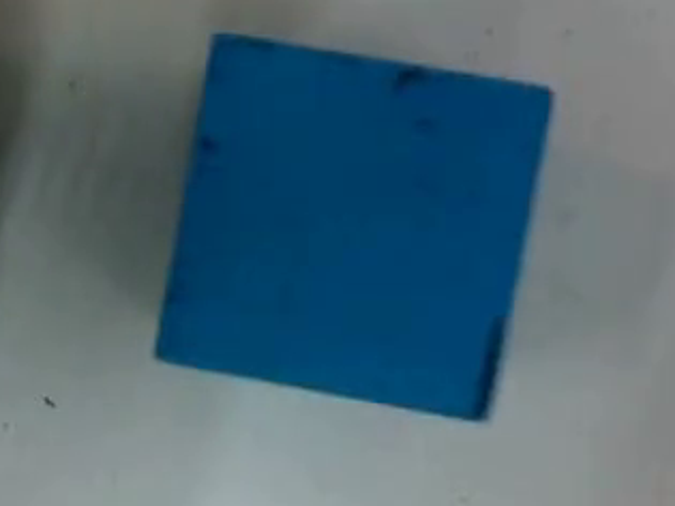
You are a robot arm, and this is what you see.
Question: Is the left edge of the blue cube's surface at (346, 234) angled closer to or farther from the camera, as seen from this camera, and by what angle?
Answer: closer by 5 degrees

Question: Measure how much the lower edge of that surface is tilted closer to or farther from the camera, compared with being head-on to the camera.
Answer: closer by 2 degrees

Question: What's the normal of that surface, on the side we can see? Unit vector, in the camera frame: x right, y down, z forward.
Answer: [0.08, -0.02, -1.00]

